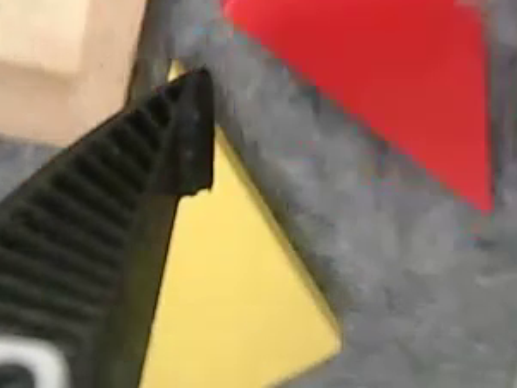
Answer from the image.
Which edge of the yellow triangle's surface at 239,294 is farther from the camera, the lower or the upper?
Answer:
the lower edge
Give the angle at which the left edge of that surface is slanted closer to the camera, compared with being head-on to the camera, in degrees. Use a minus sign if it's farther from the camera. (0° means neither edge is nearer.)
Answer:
-2
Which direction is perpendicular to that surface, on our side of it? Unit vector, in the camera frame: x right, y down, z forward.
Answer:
[0.00, 0.48, -0.88]
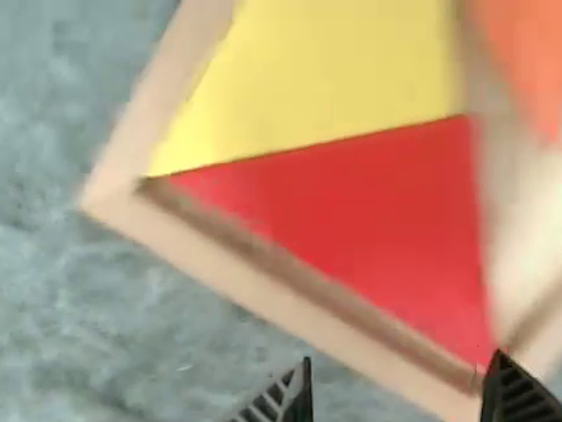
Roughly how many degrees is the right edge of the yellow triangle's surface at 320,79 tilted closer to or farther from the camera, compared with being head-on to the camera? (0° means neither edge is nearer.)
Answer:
closer to the camera by 2°
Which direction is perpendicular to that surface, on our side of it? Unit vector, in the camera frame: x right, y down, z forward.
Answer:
[-0.10, 0.33, -0.94]
